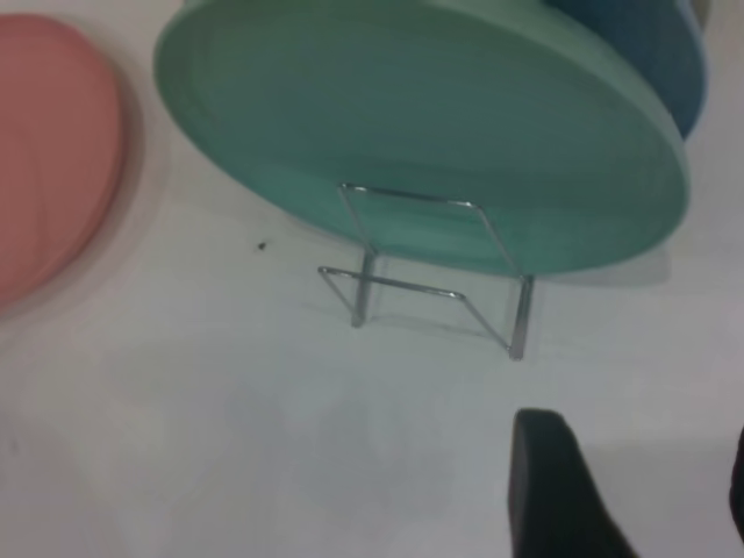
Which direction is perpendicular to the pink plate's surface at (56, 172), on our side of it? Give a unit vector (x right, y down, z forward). [-0.28, -0.24, -0.93]
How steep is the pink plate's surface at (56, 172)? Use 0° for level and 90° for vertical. 3 deg
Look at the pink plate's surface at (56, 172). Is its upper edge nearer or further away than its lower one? Further away
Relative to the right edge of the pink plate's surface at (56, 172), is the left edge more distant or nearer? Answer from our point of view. More distant
